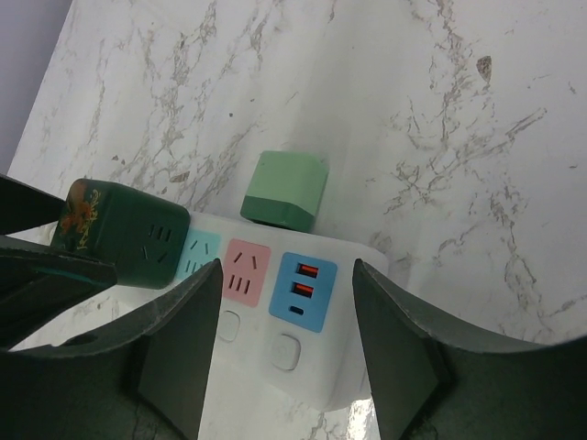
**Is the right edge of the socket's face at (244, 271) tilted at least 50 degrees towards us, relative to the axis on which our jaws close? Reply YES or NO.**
NO

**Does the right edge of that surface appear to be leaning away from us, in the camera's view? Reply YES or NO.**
NO

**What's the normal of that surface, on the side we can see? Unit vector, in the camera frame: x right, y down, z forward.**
(-0.56, -0.25, -0.79)

